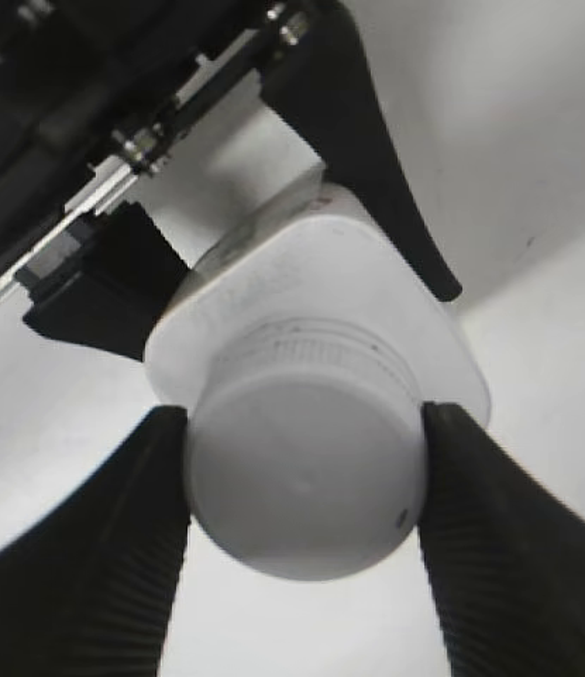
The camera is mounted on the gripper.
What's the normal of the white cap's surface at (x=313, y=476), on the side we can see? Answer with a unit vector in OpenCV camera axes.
x=-0.11, y=0.30, z=-0.95
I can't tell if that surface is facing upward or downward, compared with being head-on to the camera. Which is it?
Down.
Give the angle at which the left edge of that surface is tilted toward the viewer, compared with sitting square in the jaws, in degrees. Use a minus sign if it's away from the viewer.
-6
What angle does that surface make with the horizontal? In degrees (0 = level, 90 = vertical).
4°.
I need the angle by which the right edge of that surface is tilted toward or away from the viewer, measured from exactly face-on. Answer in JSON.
{"direction": "toward", "degrees": 5}
